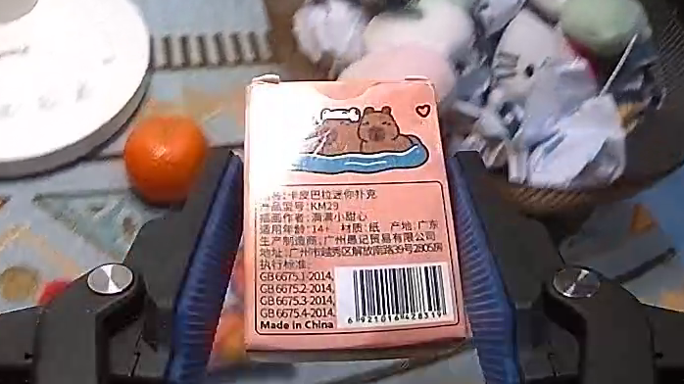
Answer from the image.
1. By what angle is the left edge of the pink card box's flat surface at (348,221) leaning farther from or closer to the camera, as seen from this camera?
Closer by 3°
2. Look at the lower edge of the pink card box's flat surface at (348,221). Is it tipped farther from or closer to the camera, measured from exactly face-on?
Closer
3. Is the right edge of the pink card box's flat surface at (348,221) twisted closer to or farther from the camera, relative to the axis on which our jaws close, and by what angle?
Farther by 1°
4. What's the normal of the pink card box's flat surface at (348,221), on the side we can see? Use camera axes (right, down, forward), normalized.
(0.04, -0.40, -0.92)
